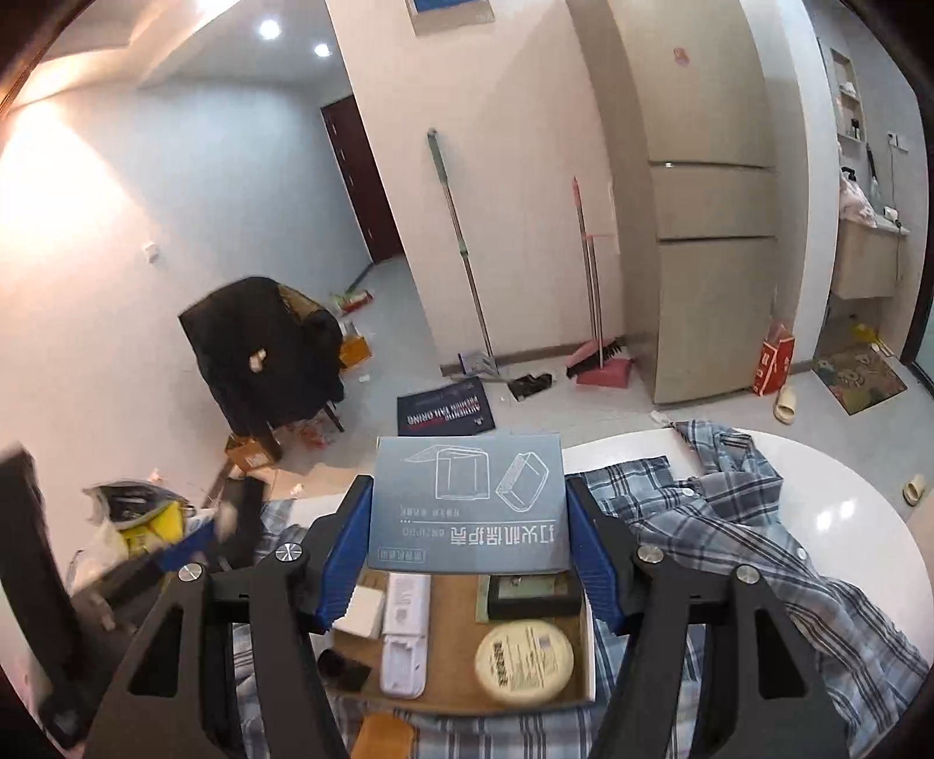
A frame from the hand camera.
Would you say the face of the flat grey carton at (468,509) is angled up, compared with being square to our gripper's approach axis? yep
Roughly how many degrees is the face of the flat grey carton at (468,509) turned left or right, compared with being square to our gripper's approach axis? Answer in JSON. {"direction": "left", "degrees": 4}
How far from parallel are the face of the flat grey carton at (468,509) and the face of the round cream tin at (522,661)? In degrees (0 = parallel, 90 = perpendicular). 24°
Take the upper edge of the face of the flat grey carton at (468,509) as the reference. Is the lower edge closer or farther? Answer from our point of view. closer
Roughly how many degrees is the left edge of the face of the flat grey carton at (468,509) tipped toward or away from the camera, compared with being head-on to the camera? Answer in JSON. {"direction": "away", "degrees": 2}
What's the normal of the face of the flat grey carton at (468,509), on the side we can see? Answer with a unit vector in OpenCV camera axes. x=-0.04, y=-0.52, z=-0.85
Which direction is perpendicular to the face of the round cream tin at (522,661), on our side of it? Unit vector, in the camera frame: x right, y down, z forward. x=-0.23, y=-0.77, z=-0.59
